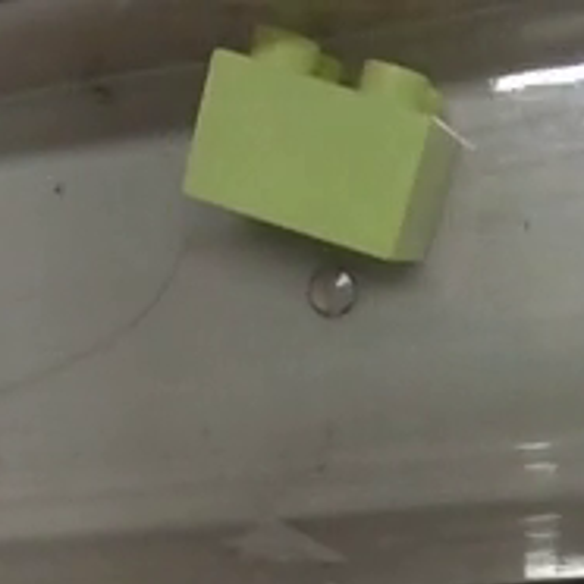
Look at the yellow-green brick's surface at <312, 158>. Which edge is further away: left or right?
Left.

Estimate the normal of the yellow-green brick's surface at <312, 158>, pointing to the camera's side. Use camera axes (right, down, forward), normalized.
x=-0.23, y=-0.01, z=-0.97

